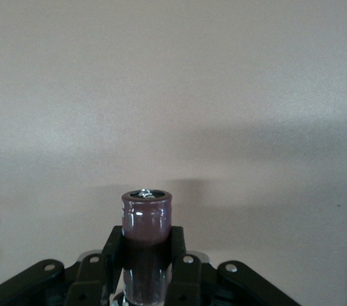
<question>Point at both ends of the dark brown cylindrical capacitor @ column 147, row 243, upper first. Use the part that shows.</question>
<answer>column 147, row 189 and column 147, row 305</answer>
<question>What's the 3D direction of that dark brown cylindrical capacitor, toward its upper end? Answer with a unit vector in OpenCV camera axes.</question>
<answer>[0.00, -1.00, -0.06]</answer>
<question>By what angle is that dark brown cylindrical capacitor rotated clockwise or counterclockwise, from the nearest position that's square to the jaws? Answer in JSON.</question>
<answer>{"direction": "CW", "degrees": 1}</answer>
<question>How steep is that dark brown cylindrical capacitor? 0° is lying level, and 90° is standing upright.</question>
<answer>1°.</answer>
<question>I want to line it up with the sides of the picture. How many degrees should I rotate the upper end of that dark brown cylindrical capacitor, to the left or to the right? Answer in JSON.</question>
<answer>{"turn": "none", "degrees": 0}</answer>
